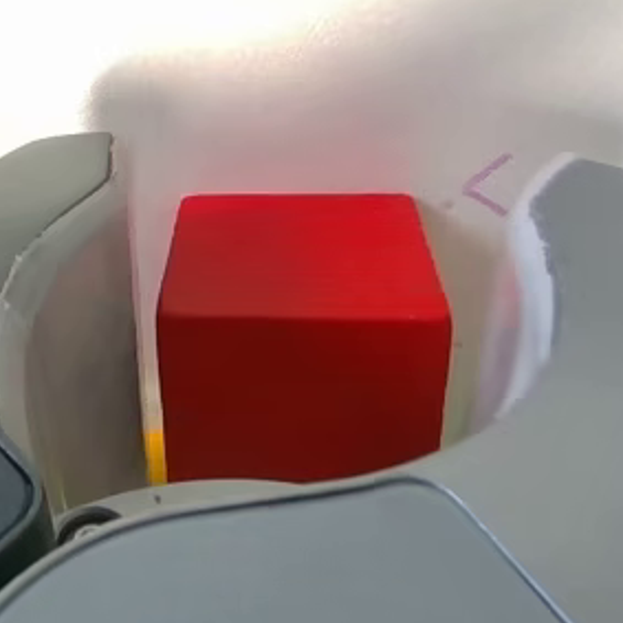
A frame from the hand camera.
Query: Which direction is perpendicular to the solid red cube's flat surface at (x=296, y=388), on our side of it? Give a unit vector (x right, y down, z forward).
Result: [0.03, 0.40, -0.91]
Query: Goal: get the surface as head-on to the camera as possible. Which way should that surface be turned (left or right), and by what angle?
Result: Turn it left by 1°.
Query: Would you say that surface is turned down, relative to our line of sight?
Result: Yep.
